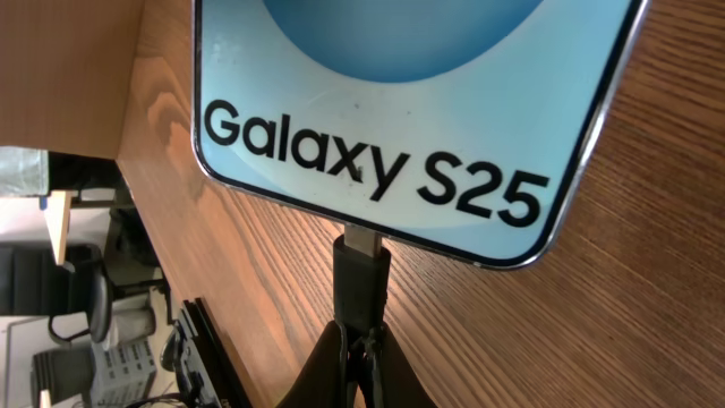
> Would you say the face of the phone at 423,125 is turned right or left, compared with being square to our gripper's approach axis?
Left
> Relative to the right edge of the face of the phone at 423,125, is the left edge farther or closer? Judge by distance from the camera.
Farther
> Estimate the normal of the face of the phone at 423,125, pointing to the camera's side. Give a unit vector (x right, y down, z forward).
x=-0.34, y=0.25, z=-0.91
